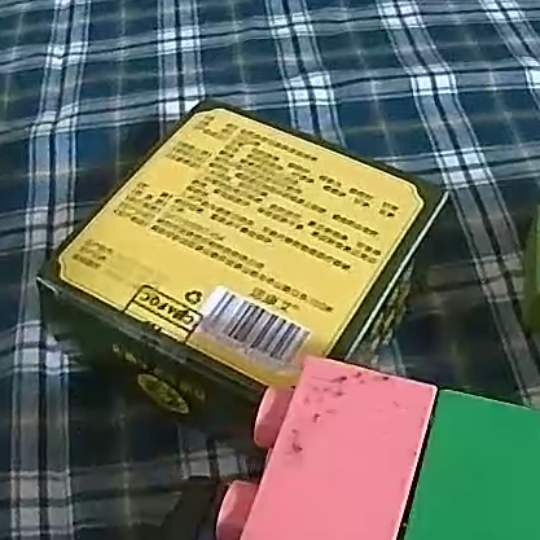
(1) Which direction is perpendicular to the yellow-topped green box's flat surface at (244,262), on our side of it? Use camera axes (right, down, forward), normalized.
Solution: x=-0.02, y=-0.62, z=-0.79
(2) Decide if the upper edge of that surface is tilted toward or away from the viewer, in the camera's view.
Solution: Away from the viewer.
